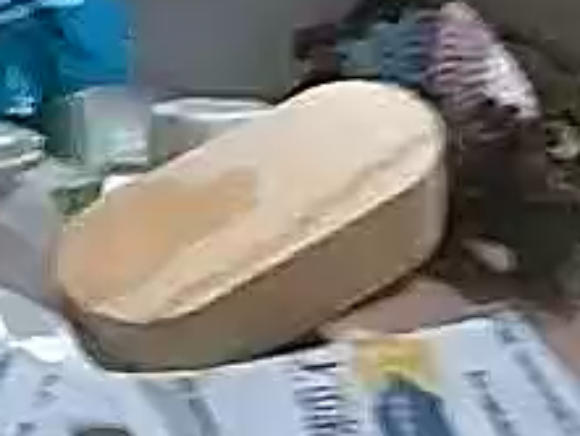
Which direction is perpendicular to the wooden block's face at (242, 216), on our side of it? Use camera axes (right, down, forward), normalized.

(-0.04, -0.67, -0.74)

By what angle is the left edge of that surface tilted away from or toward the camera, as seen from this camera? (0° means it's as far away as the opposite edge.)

Away by 5 deg

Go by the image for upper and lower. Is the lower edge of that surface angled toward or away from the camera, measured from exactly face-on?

Toward

